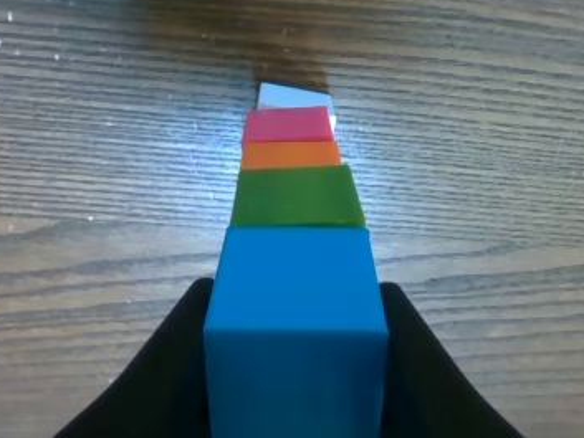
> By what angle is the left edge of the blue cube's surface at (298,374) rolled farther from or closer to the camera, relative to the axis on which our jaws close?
0°
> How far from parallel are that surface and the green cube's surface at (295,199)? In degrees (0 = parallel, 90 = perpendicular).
79°
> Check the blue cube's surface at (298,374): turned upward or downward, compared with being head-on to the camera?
down
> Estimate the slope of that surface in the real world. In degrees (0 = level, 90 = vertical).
7°
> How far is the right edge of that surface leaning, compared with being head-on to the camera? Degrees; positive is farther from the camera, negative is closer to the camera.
0
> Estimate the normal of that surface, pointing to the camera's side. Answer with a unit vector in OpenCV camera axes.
(-0.01, 0.36, -0.93)
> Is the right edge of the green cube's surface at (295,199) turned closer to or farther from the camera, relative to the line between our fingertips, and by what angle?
1° closer
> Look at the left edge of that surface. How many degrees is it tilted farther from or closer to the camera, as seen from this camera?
1° closer
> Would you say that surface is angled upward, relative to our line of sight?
yes
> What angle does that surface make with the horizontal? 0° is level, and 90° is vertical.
85°
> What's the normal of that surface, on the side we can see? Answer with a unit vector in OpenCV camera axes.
(0.01, -0.85, -0.53)
